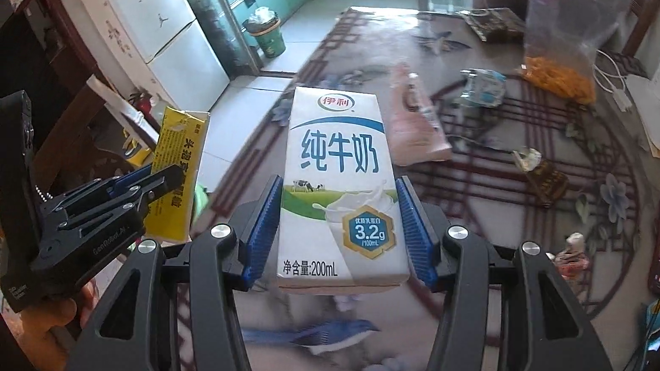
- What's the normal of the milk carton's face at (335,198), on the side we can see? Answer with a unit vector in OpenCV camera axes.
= [0.09, -0.51, -0.85]
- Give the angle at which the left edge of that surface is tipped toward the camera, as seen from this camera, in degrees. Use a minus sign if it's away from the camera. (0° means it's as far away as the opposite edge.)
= 7
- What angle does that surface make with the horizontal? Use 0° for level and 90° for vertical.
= 19 deg
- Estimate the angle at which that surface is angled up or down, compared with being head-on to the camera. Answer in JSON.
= {"direction": "up", "degrees": 28}
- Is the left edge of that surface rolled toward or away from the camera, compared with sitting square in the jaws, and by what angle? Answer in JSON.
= {"direction": "toward", "degrees": 6}
